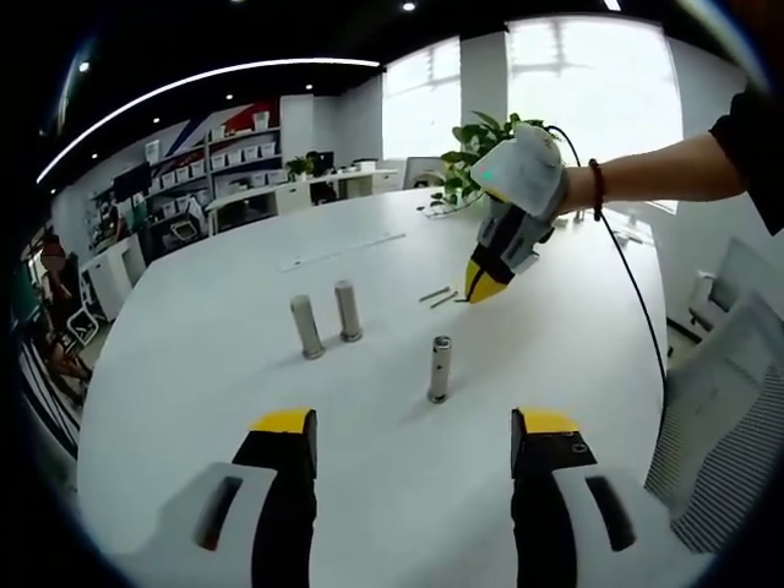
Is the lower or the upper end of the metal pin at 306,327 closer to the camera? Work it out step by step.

Ends: upper 298,295; lower 316,358
Axis, lower to upper (right, down, forward): x=-0.05, y=-0.87, z=-0.49
Result: upper

